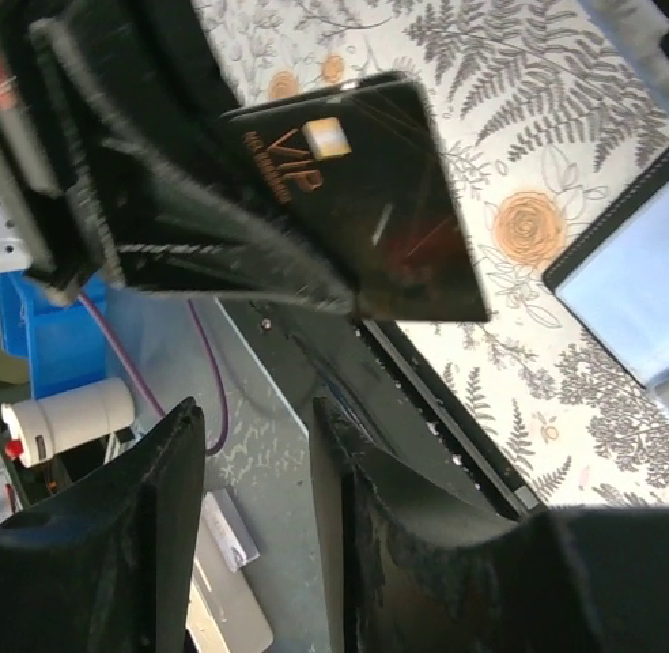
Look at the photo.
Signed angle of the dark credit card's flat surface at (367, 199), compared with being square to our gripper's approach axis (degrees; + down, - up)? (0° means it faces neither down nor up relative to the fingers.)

6

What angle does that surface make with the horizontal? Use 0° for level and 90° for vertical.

35 degrees.

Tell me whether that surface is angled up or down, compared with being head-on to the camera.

Down.

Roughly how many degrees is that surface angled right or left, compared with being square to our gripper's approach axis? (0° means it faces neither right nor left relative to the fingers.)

Left by 27 degrees.

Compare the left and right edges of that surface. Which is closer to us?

Right.

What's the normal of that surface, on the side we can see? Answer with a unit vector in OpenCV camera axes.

[-0.39, 0.74, -0.55]

